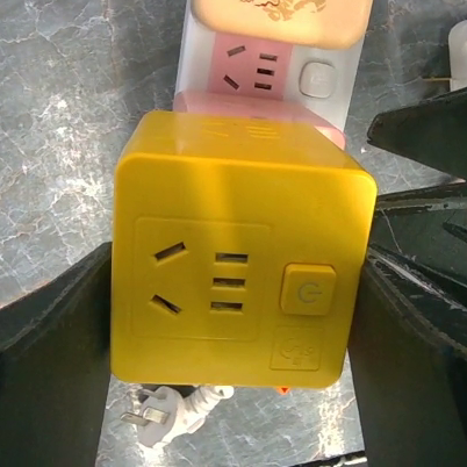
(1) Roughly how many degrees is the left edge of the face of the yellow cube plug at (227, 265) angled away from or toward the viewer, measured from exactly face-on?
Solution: 4 degrees toward the viewer
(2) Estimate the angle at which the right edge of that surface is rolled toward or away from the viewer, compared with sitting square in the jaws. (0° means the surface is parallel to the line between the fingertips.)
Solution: 5 degrees away from the viewer
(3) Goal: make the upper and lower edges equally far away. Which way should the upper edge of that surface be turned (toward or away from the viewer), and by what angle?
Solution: turn it 25 degrees away from the viewer
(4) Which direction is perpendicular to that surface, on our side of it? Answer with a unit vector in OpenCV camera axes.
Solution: x=0.07, y=0.37, z=-0.93
